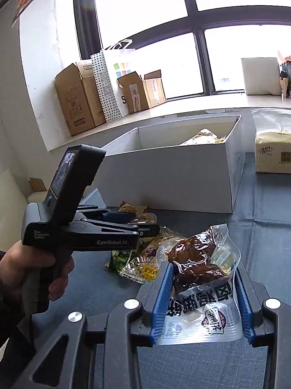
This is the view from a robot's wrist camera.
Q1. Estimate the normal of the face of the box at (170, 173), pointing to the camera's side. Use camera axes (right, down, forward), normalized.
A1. [-0.48, 0.57, -0.67]

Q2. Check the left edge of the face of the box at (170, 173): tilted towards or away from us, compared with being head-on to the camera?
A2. away

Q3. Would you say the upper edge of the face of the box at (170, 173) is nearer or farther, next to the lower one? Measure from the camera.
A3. nearer

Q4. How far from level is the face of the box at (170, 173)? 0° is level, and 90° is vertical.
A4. 90 degrees

